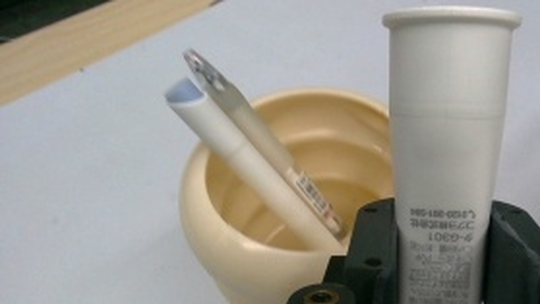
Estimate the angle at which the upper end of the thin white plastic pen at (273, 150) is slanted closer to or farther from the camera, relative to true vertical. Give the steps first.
Ends: upper (187, 50); lower (345, 234)
Axis, lower to upper (right, down, forward): (-0.62, -0.74, -0.25)
Up: (-0.16, -0.66, -0.73)
Result: 30° farther.
